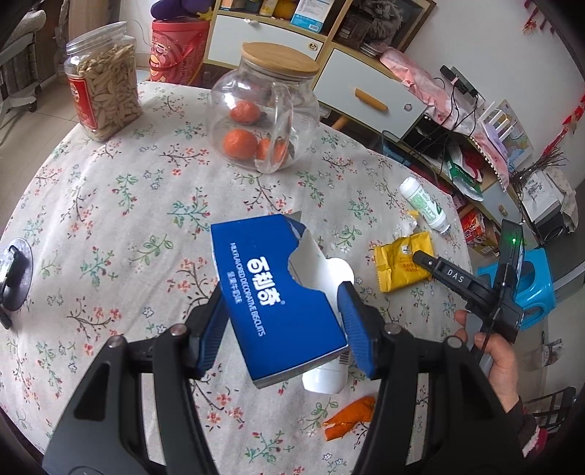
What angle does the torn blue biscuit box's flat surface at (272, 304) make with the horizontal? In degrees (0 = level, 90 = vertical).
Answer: 17°
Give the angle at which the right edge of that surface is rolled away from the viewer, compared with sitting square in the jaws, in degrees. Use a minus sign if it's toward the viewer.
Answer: 6
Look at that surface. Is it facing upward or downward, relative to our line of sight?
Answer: upward
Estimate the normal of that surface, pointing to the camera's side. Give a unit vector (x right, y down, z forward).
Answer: [0.14, -0.62, -0.77]
